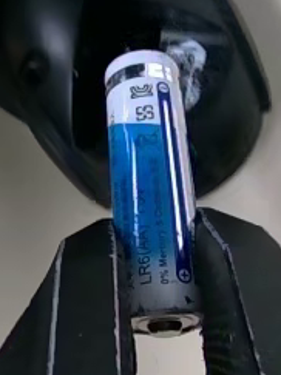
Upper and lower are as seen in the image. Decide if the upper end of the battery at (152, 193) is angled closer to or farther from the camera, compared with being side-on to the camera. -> Farther from the camera
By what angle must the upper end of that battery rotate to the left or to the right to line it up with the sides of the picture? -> Turn it 6 degrees to the right
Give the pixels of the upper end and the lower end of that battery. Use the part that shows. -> (138, 51) and (166, 336)
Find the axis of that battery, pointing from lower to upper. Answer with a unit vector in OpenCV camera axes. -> (-0.07, -0.81, 0.58)
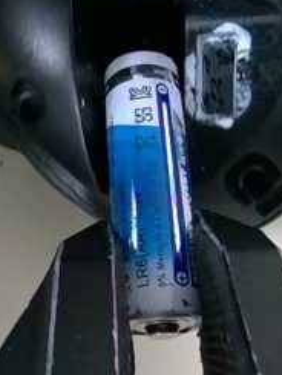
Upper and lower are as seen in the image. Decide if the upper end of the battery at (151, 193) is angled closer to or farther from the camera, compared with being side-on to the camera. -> Farther from the camera
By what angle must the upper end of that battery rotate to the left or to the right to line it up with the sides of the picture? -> Turn it 4 degrees to the right
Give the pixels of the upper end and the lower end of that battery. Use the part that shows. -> (140, 51) and (161, 336)
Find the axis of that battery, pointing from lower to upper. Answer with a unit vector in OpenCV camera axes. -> (-0.06, -0.89, 0.46)
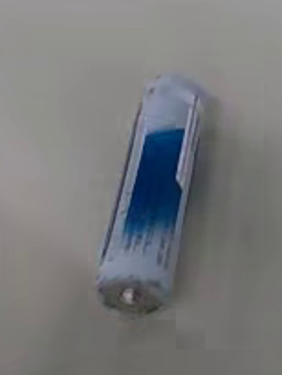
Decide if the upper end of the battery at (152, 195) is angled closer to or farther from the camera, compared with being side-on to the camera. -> Farther from the camera
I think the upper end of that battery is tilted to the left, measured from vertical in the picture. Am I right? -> Nope
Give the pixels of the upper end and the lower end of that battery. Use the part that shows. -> (176, 74) and (129, 313)
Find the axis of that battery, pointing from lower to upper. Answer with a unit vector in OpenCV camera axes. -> (0.17, -0.78, 0.60)
